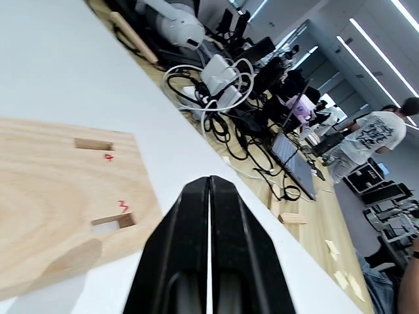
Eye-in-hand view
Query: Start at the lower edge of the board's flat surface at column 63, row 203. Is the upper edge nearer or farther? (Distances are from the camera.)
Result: Farther.
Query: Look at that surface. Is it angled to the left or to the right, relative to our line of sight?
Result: Right.
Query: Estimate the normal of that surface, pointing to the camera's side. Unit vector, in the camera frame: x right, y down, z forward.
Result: x=0.64, y=-0.59, z=-0.49
